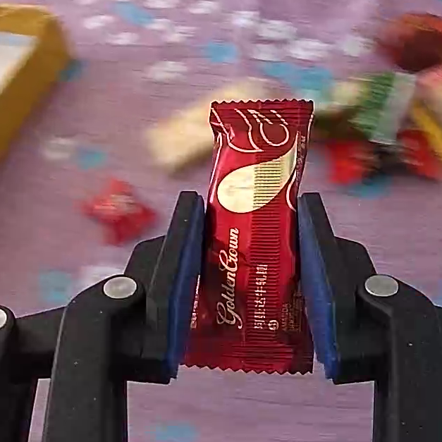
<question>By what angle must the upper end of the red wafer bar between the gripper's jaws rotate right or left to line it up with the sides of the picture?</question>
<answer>turn it left by 3 deg</answer>
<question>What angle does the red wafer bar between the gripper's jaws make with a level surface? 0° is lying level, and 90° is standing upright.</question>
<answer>7 deg</answer>
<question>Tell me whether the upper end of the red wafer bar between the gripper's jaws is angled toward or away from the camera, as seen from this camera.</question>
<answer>away</answer>
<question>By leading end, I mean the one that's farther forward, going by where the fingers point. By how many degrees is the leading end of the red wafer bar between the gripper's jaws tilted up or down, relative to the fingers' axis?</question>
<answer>up by 39 deg</answer>
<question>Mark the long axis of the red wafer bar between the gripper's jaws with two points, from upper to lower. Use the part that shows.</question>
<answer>(260, 98) and (244, 373)</answer>
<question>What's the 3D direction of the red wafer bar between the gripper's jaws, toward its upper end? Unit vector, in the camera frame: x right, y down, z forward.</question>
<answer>[0.09, -0.94, 0.33]</answer>
